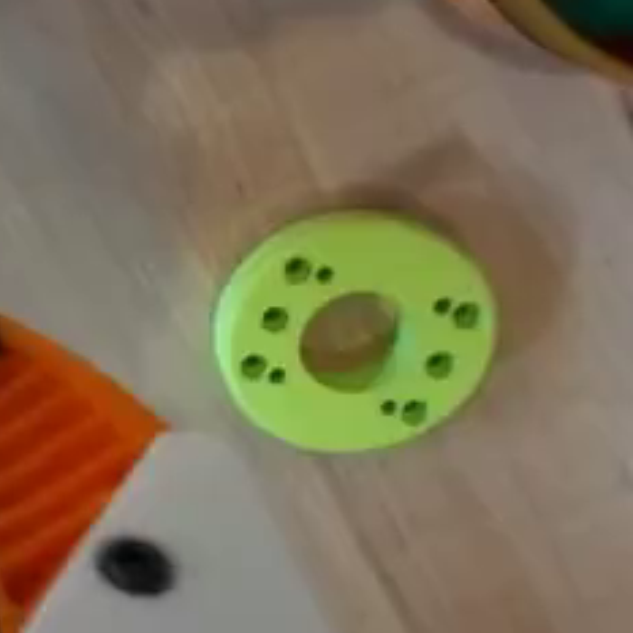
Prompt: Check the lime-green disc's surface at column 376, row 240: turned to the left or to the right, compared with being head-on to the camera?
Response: right

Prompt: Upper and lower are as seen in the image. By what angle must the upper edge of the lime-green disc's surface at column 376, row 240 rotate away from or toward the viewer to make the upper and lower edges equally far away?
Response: turn it 13 degrees away from the viewer

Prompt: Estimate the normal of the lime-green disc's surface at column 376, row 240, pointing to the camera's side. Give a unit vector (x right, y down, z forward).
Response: [0.29, 0.28, -0.91]

